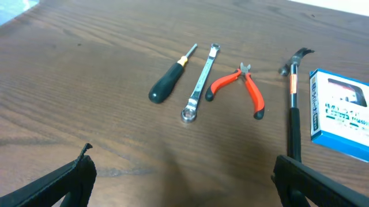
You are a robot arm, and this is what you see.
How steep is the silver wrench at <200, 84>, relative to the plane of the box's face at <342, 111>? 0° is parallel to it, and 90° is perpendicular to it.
2°.
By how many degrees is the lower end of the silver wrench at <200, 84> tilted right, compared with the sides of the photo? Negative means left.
-22
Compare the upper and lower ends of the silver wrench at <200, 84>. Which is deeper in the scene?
The upper end.
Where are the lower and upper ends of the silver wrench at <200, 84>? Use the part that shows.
<184, 122> and <217, 43>
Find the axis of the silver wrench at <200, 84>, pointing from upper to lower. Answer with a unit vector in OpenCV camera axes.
x=-0.32, y=0.72, z=-0.61
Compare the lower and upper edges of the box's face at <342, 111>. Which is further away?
The upper edge.
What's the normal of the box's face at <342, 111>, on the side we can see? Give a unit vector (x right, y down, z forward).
x=0.05, y=-0.61, z=-0.79
